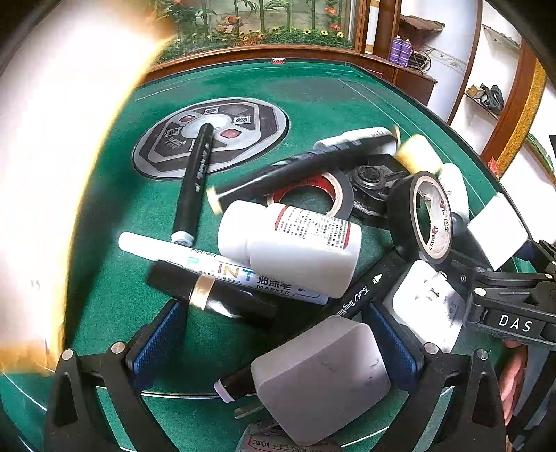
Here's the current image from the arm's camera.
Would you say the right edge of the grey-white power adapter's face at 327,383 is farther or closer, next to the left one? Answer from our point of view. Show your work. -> Normal (right, down, forward): x=0.14, y=-0.39, z=-0.91
Result: farther
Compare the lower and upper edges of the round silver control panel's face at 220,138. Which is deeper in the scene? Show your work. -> Normal (right, down, forward): x=0.01, y=-0.58, z=-0.82
Result: the upper edge
